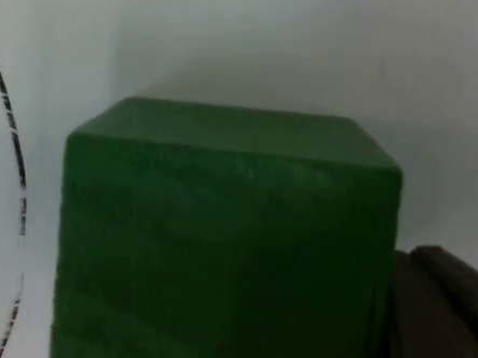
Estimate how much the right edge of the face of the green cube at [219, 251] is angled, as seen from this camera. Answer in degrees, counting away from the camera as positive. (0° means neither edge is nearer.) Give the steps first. Normal (right, down, forward): (-0.03, 0.14, -0.99)
Result: -3
